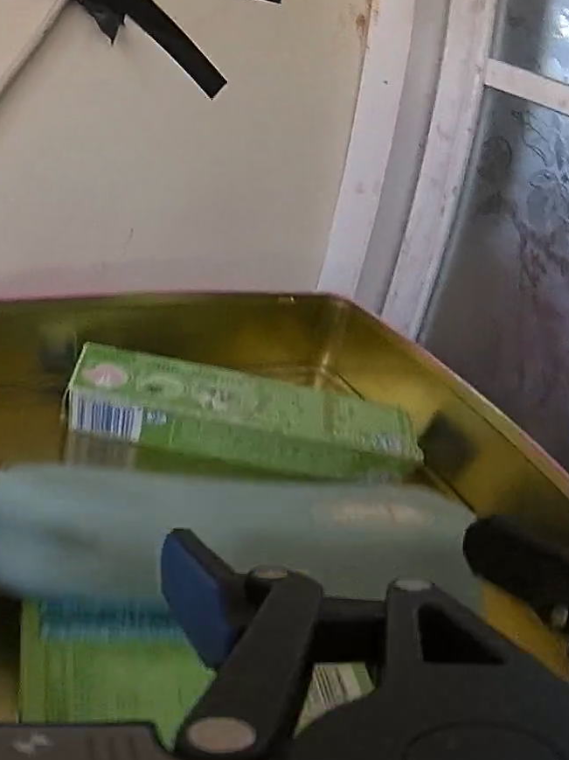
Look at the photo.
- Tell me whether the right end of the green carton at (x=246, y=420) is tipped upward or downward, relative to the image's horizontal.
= down
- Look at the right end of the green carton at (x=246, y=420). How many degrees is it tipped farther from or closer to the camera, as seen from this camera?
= farther by 6°
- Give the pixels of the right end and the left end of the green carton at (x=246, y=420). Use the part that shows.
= (x=422, y=455) and (x=68, y=385)
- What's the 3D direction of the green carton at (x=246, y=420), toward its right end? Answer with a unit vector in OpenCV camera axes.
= x=0.97, y=0.19, z=0.14
